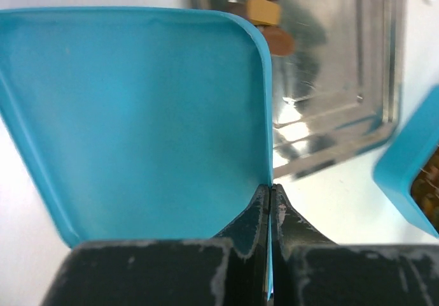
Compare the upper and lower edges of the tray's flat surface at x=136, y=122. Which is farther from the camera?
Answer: Lower.
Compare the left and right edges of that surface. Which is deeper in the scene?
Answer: Left.
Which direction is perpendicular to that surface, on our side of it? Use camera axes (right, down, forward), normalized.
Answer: x=-0.36, y=0.42, z=-0.83
